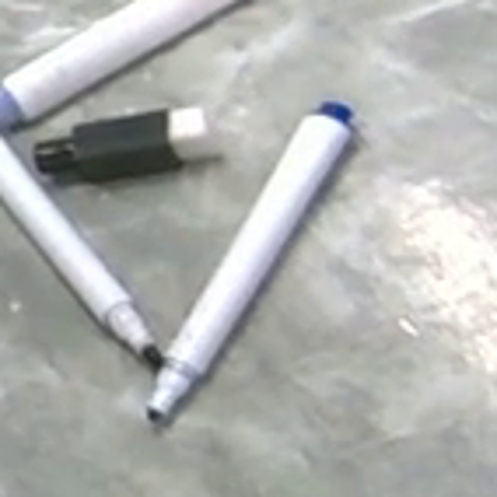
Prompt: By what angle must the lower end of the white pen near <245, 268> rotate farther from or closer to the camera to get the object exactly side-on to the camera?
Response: Turn it farther from the camera by 18 degrees.

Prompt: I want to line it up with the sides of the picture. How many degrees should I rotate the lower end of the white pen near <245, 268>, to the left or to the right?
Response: Turn it to the right by 31 degrees.

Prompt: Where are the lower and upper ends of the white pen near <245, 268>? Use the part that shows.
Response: <153, 422> and <343, 104>

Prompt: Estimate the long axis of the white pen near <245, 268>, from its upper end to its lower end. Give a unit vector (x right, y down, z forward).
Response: x=-0.43, y=0.84, z=-0.32

